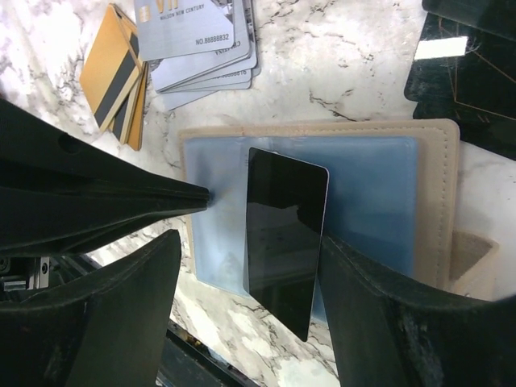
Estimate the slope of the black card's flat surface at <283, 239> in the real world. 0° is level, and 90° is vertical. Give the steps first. Normal (right, down, forward): x=-0.71, y=0.17, z=-0.68
Up: x=-0.64, y=0.25, z=-0.73
Result: 6 degrees
